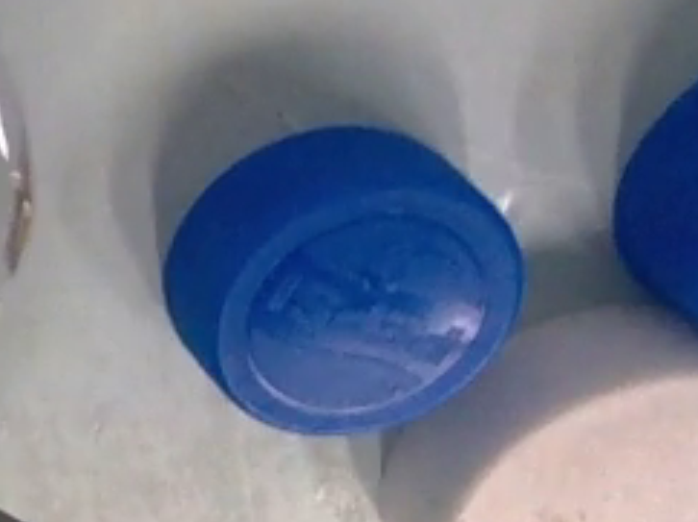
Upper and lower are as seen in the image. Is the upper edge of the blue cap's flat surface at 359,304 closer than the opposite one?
yes
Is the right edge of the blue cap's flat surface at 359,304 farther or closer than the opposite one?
farther
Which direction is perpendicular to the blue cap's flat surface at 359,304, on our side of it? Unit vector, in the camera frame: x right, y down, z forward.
x=0.42, y=0.36, z=-0.83
